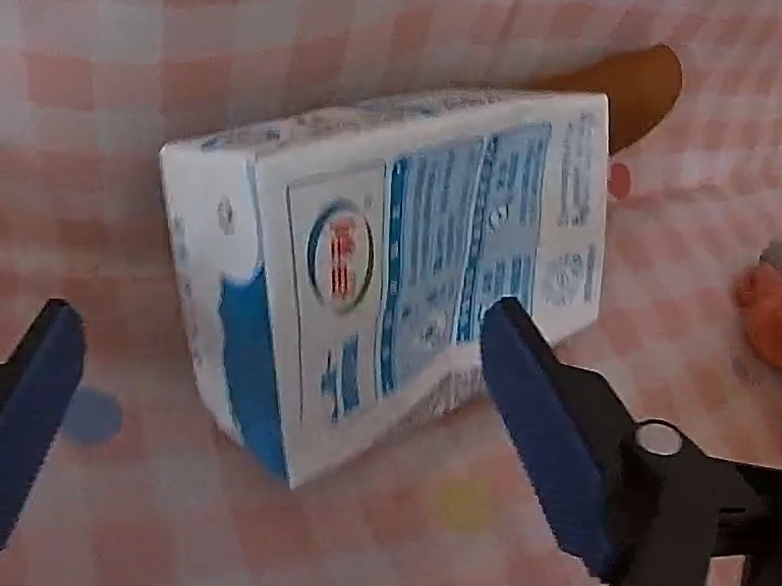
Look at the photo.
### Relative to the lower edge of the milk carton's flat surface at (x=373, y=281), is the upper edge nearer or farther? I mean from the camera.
nearer

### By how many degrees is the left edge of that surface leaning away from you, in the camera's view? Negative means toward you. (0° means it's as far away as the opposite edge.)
-48

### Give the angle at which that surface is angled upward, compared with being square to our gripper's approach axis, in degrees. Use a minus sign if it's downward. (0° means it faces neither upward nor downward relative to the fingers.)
4

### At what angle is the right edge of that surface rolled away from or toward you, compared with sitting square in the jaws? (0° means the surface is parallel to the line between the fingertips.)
36 degrees away

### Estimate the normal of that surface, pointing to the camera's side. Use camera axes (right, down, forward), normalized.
x=0.72, y=0.33, z=-0.61

